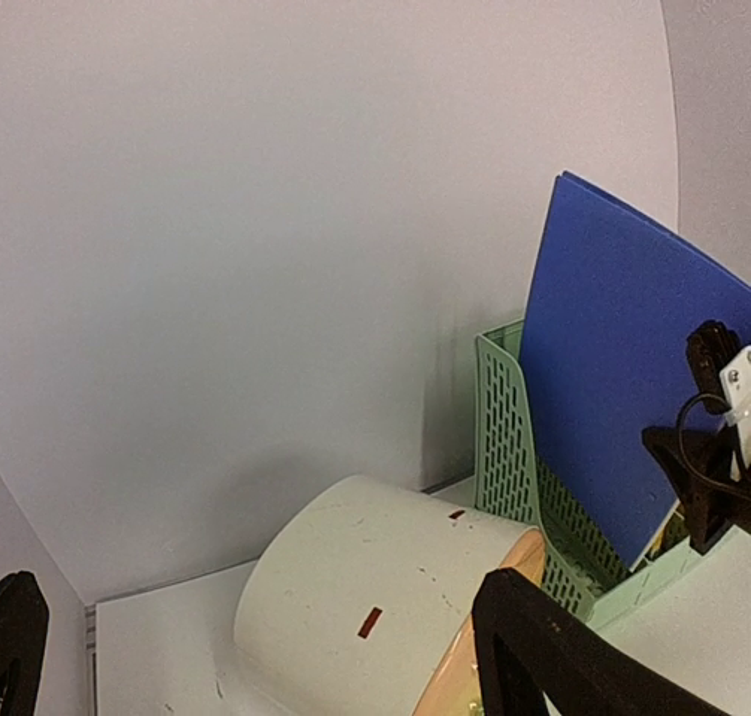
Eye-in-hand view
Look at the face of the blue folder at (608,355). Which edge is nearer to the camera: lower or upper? upper
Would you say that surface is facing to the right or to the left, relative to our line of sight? left
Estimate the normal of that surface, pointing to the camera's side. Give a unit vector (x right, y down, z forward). (-0.93, 0.20, -0.32)
